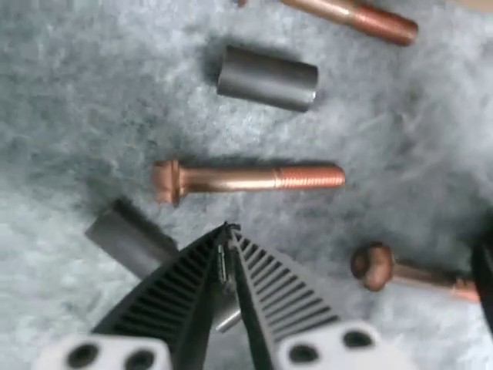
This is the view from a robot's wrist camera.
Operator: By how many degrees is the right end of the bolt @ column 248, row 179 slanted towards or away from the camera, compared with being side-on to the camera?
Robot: 7° away.
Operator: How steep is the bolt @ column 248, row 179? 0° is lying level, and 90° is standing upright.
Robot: 3°.
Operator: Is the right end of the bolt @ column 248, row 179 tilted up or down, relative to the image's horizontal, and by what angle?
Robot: 2° up.
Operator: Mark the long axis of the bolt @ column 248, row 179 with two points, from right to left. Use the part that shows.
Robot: column 344, row 175 and column 152, row 183
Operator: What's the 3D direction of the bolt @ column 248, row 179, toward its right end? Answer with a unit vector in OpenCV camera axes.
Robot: x=0.99, y=-0.04, z=0.11
